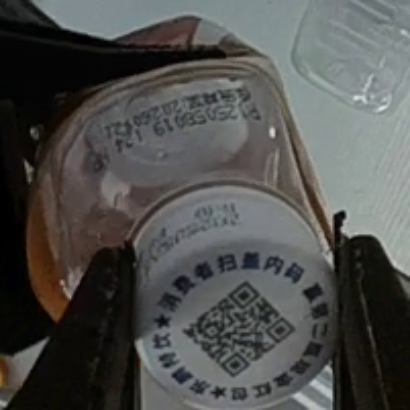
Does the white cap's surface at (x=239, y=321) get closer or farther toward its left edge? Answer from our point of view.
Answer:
Closer.
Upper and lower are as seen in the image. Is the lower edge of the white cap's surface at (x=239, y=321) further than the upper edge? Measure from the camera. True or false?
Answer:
True.
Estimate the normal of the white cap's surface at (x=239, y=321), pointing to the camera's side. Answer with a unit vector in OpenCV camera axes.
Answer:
[0.08, 0.31, -0.95]
